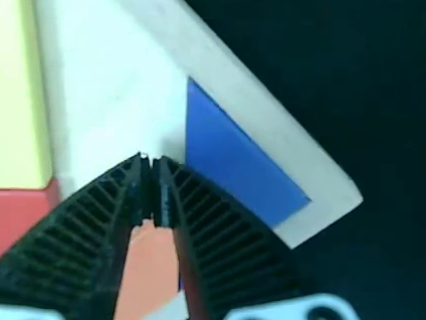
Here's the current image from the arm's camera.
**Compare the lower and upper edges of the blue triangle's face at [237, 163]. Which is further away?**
Lower

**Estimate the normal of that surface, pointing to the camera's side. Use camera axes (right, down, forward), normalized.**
[-0.02, 0.51, -0.86]

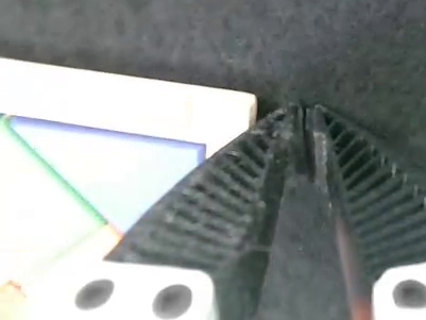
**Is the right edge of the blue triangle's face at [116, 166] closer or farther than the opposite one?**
Closer

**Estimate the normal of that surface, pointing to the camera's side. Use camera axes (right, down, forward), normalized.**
[-0.29, 0.45, -0.85]

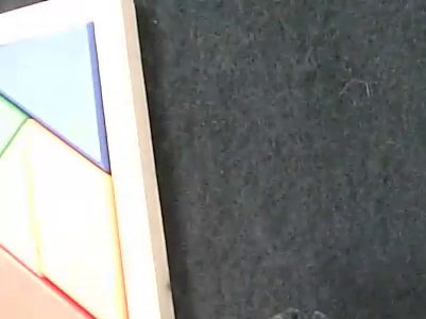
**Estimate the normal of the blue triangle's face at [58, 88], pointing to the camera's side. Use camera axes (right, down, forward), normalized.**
[-0.41, -0.21, -0.89]

